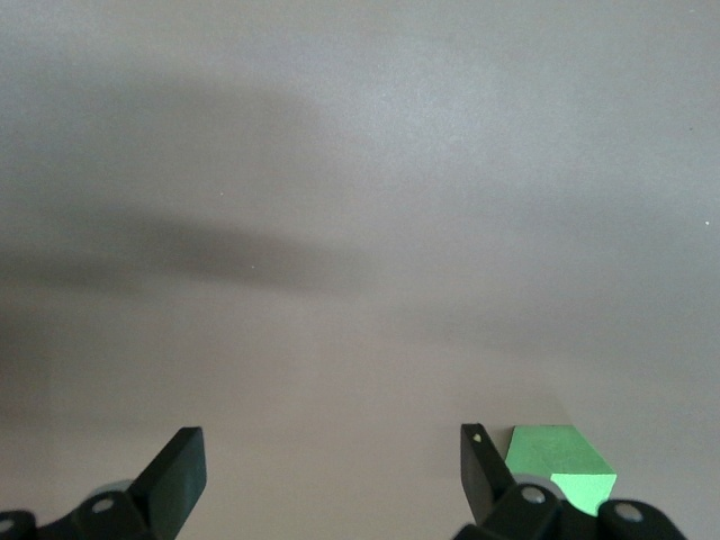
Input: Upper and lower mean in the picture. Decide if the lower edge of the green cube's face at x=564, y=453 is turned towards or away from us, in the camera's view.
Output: towards us
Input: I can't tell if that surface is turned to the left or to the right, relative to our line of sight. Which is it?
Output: to the right
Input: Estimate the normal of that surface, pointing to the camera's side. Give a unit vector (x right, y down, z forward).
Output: [0.10, -0.94, -0.32]
